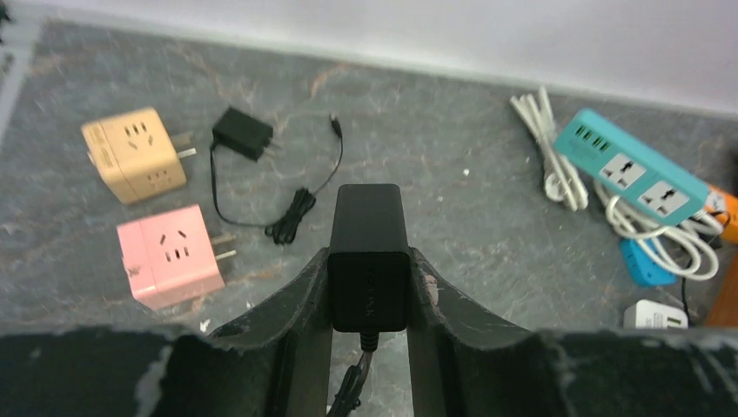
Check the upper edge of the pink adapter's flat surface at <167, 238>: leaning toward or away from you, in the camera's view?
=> away
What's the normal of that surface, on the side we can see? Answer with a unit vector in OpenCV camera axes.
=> x=0.25, y=-0.40, z=-0.88
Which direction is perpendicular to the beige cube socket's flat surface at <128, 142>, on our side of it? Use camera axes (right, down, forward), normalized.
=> x=0.25, y=-0.39, z=-0.89
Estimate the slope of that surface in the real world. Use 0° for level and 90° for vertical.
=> 0°
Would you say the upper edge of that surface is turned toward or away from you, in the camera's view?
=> away
